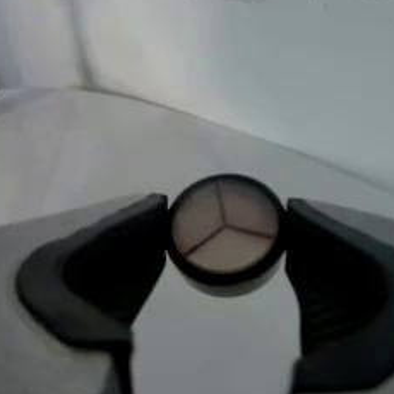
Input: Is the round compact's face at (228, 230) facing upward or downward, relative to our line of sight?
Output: up
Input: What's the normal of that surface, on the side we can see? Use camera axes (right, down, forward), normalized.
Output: [-0.08, -0.47, -0.88]
